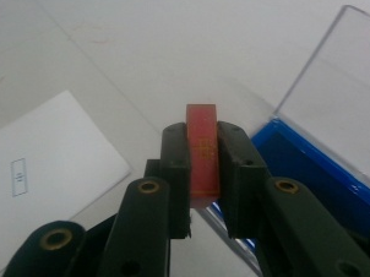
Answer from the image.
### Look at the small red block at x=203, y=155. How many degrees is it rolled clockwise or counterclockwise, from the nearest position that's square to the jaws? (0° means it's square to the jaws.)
counterclockwise by 1°

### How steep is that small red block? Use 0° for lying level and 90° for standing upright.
6°

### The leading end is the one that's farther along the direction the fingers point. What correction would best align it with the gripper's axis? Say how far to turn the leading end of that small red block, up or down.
turn it down by 46°

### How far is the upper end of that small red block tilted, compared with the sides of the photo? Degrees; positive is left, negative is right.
4

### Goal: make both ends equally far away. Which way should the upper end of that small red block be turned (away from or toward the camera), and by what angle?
turn it toward the camera by 22°

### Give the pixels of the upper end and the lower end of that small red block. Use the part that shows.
x=200, y=104 and x=207, y=207

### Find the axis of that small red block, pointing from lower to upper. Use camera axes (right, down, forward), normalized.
(-0.03, -0.91, 0.41)

